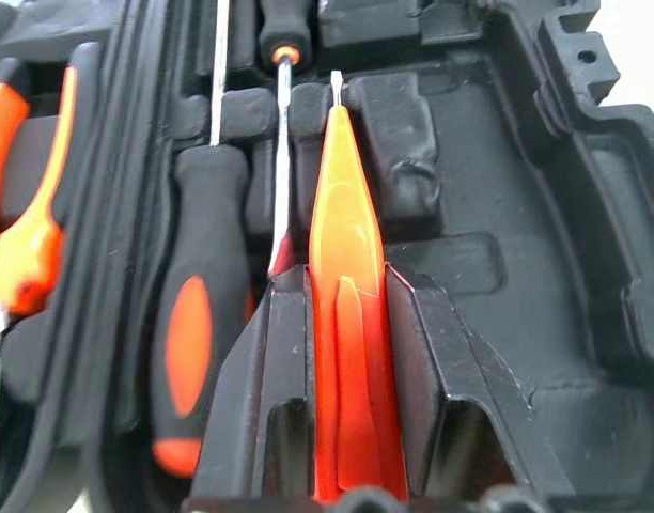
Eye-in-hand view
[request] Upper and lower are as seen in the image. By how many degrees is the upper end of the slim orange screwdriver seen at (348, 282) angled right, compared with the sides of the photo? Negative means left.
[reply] -3
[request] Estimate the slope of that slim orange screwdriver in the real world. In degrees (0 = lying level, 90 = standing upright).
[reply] 5 deg
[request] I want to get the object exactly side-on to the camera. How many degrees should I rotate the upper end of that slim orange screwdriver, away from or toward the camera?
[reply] turn it 34 deg toward the camera
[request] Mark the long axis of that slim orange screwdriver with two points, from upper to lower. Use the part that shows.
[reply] (336, 74) and (360, 501)
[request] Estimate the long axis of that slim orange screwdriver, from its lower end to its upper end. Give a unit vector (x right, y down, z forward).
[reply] x=-0.03, y=-0.86, z=0.50
